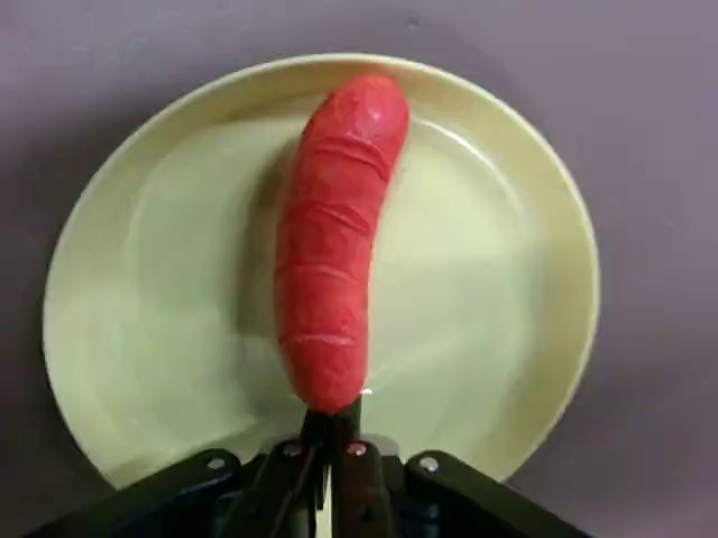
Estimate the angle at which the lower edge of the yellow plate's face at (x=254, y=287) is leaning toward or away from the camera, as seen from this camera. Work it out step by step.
Normal (right, down, forward): [0.18, 0.31, -0.94]
Result: 20 deg away from the camera.

